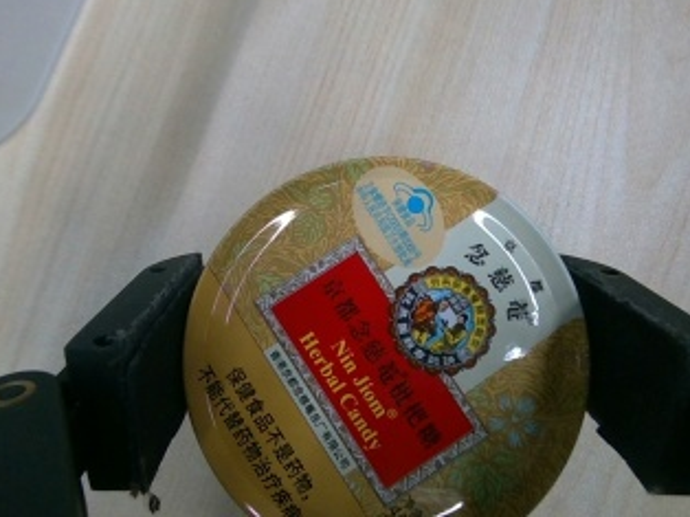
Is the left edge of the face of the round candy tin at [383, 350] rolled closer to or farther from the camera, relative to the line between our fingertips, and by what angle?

farther from the camera by 1 degree

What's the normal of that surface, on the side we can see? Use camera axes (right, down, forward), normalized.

(0.01, -0.09, -1.00)

